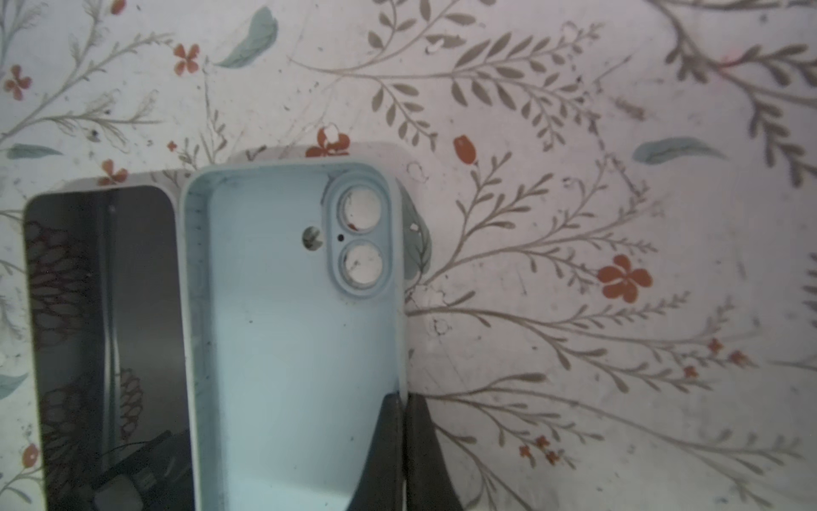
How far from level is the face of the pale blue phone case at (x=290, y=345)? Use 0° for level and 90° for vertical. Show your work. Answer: Normal (right, down, forward): x=-0.19, y=0.05, z=-0.98
Up: x=-0.14, y=0.03, z=-0.99
Result: 3°
